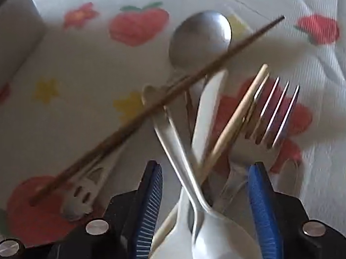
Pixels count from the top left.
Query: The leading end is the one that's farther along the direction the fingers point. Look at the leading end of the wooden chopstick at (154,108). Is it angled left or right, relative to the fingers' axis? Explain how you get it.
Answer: Ends: right (283,16); left (29,203)
Axis, left to right (right, down, forward): (0.78, -0.60, 0.15)
Fingers: (0.10, -0.36, 0.93)
Result: right
